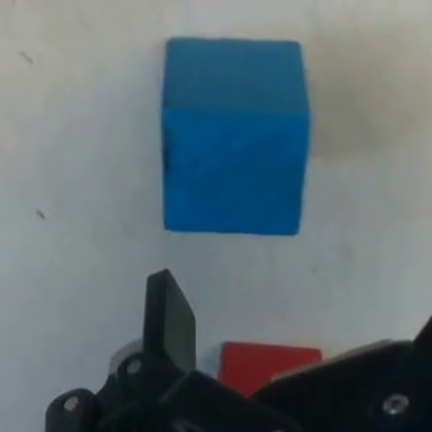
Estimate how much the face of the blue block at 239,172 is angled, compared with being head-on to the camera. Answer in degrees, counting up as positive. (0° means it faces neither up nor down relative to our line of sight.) -33
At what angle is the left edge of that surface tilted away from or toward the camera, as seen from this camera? toward by 3°
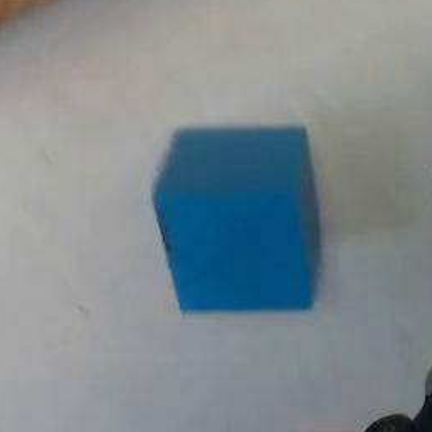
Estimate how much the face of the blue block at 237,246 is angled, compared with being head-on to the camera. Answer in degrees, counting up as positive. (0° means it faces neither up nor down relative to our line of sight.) -31
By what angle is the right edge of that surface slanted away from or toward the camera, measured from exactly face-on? toward by 8°
